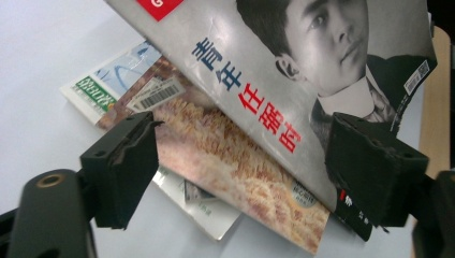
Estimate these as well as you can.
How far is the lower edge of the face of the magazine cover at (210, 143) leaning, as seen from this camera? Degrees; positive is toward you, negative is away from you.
25
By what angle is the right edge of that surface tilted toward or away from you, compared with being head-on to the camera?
away from me by 2°
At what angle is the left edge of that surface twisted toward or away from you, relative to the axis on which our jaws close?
toward me by 6°
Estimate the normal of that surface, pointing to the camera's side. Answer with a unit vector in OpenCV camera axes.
(0.10, -0.47, -0.88)
